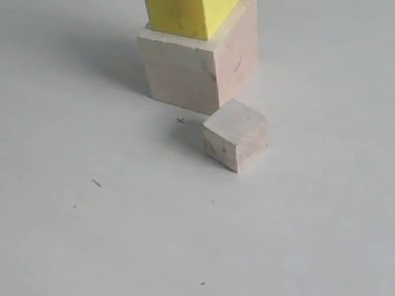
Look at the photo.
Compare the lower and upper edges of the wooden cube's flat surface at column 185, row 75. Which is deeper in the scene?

Lower.

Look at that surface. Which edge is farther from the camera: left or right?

Left.

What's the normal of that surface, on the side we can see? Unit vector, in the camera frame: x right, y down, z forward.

(-0.49, 0.69, -0.53)

